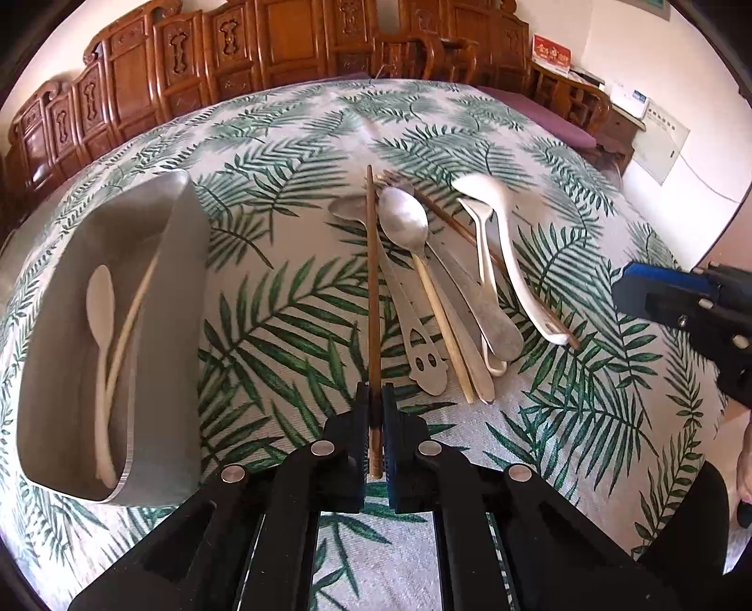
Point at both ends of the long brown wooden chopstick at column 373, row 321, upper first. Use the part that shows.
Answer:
column 371, row 165 and column 377, row 478
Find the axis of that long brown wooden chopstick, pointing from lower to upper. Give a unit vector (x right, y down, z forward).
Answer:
(-0.02, -0.80, 0.60)
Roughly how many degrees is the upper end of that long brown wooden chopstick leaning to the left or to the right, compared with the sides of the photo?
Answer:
1 degree left
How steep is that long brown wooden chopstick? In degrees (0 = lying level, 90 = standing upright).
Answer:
3 degrees
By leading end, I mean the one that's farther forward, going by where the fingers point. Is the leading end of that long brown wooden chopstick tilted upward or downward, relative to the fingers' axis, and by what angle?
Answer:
41 degrees up
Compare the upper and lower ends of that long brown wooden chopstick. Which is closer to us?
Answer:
lower
